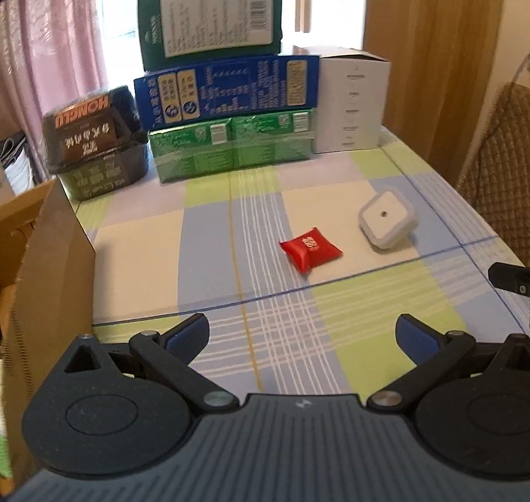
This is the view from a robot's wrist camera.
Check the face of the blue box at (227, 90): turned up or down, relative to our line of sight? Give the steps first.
Normal (right, down, forward): [0.18, 0.71, -0.68]
Result: down
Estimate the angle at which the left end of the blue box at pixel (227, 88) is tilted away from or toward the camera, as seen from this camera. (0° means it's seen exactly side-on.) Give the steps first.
Ends: left (137, 107); right (319, 81)
Axis, right to left (right, down, forward): [-0.98, 0.19, -0.07]
Result: 1° toward the camera
